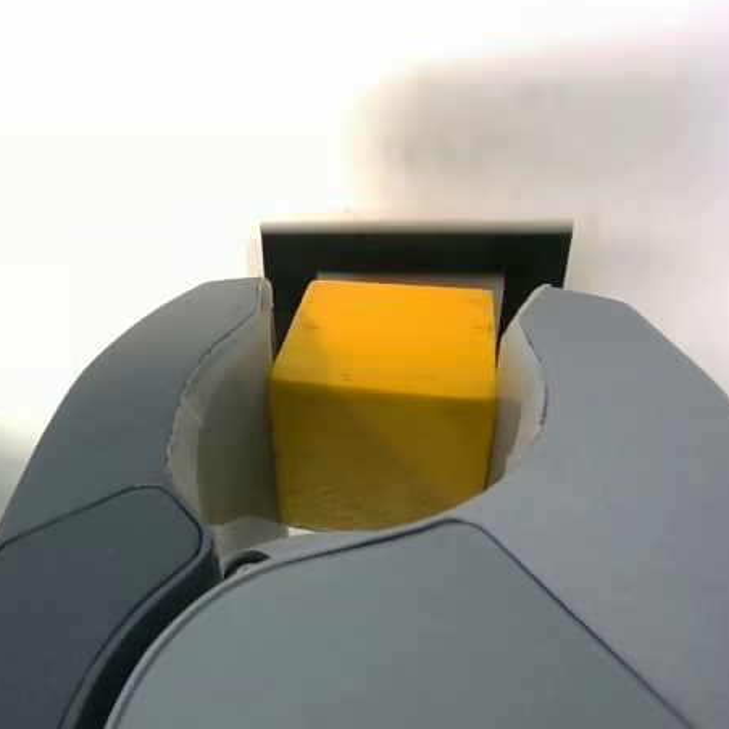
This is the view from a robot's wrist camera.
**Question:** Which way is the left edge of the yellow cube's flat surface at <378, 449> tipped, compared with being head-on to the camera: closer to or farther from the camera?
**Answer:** Farther.

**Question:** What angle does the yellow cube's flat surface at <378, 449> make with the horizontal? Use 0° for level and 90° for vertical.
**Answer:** 5°.

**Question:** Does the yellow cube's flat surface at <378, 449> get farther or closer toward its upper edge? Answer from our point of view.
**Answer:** Closer.

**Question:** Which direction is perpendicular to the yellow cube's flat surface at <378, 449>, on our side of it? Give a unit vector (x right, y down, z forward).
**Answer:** x=-0.12, y=0.53, z=-0.84

